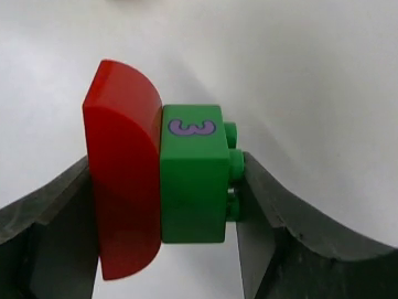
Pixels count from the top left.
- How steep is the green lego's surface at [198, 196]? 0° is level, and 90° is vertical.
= 14°
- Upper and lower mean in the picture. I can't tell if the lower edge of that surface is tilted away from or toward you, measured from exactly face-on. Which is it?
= Away
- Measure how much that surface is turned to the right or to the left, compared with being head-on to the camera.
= 5° right
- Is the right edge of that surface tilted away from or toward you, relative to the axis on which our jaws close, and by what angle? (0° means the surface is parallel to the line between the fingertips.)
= 3° away
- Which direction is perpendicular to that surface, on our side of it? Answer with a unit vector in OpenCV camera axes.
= x=0.07, y=0.54, z=-0.84
